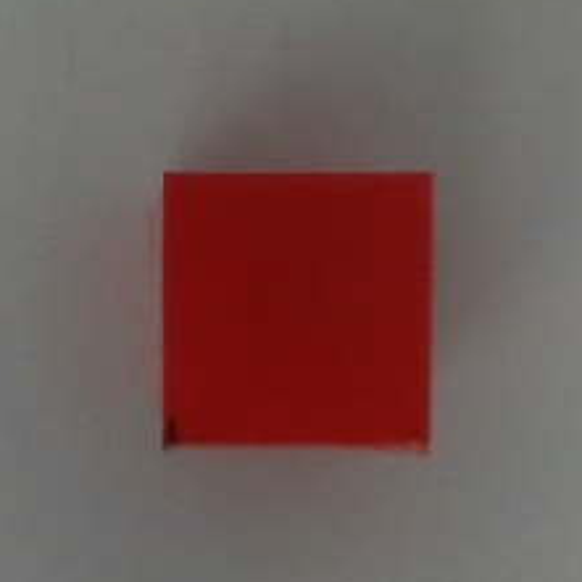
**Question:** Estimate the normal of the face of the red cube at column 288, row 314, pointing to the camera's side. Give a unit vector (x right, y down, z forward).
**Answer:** x=0.14, y=-0.02, z=-0.99

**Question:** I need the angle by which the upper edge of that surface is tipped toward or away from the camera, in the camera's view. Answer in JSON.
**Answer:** {"direction": "none", "degrees": 0}

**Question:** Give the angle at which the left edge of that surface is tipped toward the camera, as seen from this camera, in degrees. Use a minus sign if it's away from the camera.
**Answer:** 8

